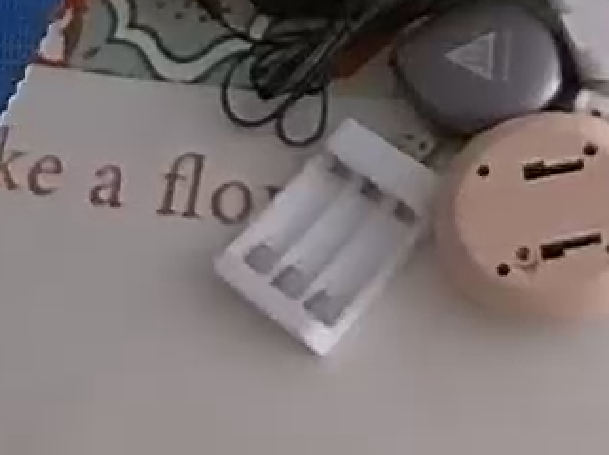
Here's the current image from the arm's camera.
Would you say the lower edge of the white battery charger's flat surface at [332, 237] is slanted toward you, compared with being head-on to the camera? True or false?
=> true
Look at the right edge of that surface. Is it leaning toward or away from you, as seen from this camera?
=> toward me
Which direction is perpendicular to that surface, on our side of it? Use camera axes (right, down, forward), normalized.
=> [-0.19, -0.38, -0.91]
